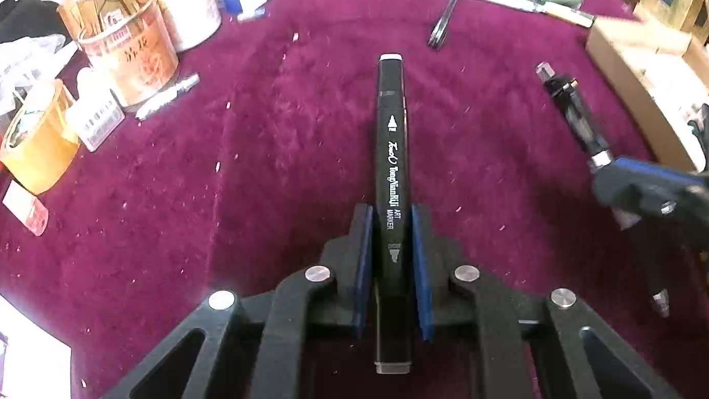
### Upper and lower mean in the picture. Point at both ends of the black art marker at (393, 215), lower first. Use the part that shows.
(396, 374) and (390, 53)

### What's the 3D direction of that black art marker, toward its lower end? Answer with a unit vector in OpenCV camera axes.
(-0.04, 0.94, -0.34)

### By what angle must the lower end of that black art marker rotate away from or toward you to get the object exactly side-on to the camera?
turn it away from me by 23°

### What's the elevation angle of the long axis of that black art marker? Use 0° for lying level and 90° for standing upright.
8°

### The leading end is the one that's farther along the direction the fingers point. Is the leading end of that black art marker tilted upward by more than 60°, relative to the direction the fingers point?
no

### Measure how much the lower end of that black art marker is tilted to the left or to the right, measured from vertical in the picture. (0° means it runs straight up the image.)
right by 1°

